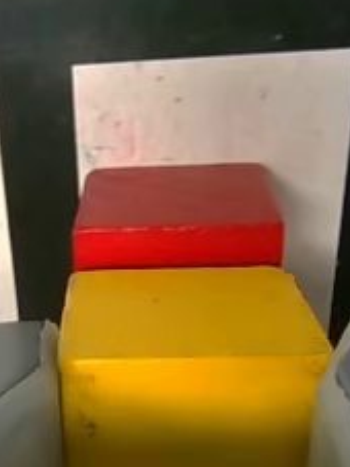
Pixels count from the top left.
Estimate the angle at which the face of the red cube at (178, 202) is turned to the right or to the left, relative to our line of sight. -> 1 degree to the right
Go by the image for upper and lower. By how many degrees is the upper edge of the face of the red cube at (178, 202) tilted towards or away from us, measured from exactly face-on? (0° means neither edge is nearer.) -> 75 degrees away from us
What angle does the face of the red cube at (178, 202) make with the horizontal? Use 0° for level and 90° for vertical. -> 87 degrees
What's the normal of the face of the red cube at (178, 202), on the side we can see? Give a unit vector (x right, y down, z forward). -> [0.01, -0.96, -0.29]
